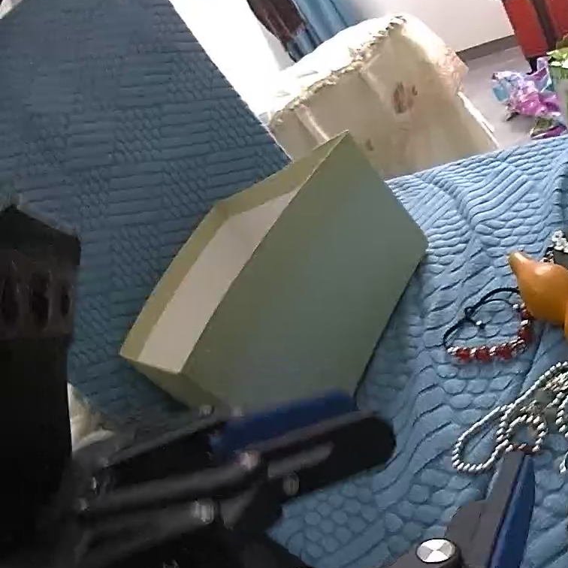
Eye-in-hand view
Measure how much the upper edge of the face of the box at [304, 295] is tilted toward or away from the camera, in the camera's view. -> Away by 2 degrees
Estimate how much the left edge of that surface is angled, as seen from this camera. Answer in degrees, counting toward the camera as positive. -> 34
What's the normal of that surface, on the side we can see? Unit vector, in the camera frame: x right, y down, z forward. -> (0.51, -0.05, -0.86)
